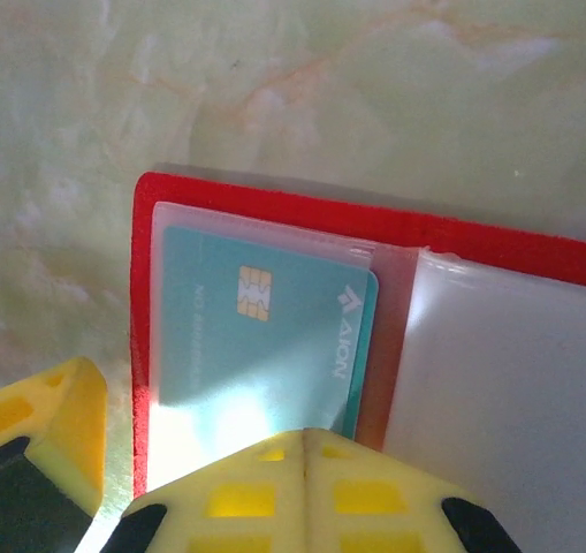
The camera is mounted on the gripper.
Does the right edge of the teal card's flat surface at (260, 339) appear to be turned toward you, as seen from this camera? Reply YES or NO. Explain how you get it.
Normal (right, down, forward): (-0.54, 0.20, -0.82)
Result: YES
